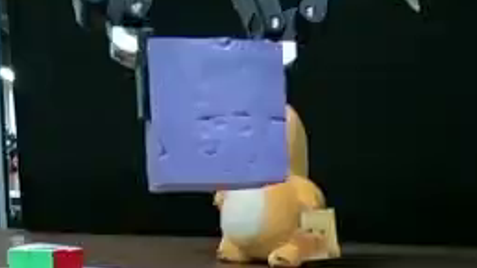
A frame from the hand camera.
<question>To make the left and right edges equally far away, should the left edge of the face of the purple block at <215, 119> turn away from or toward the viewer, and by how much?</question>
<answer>Turn it 11 deg away from the viewer.</answer>
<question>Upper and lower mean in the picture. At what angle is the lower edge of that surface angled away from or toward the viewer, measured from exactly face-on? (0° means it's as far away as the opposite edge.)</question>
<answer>23 deg toward.</answer>
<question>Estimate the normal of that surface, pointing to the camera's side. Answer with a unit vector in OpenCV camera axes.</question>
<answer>x=0.20, y=-0.38, z=-0.90</answer>
